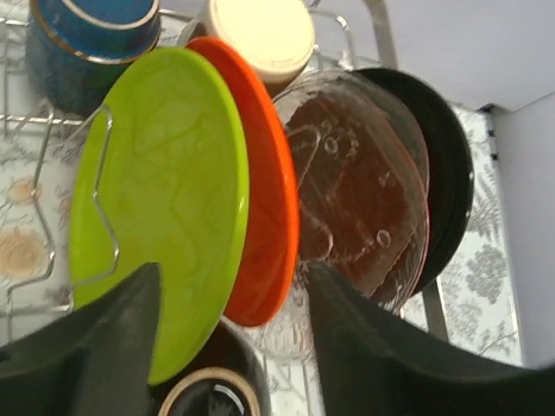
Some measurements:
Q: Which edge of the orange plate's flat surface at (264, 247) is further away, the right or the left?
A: Left.
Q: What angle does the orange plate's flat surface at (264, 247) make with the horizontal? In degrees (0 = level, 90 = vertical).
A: 85°.
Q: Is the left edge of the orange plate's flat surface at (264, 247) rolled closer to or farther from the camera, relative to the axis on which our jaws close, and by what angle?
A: Farther by 50°.
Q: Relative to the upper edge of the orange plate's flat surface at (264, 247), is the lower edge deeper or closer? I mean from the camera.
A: Deeper.
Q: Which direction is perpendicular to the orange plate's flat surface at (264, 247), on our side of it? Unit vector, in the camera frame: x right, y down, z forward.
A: x=-0.72, y=0.26, z=-0.65
